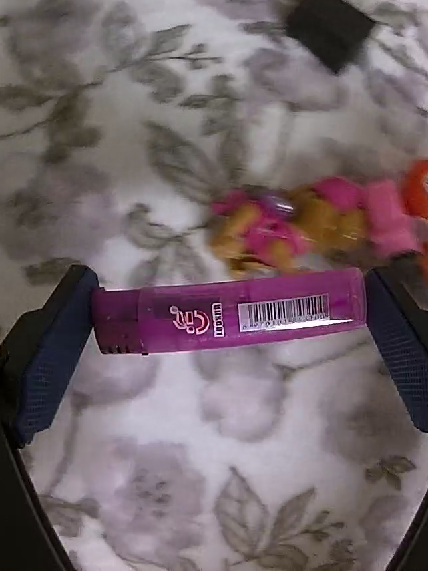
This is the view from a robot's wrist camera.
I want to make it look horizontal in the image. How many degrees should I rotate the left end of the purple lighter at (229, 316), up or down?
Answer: Turn it up by 6°.
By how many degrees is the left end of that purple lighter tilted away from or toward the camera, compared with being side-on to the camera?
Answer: Toward the camera by 1°.
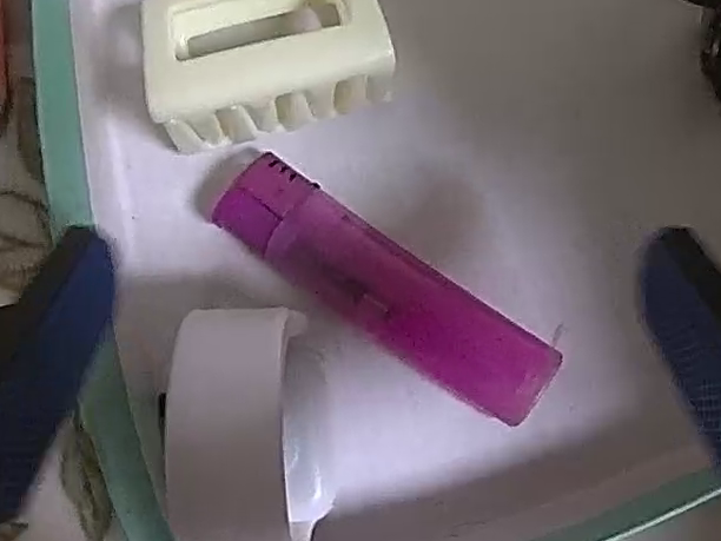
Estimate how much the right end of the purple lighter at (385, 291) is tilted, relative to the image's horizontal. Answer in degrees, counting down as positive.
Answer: 35
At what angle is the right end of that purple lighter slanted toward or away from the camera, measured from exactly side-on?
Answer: Toward the camera by 3°.
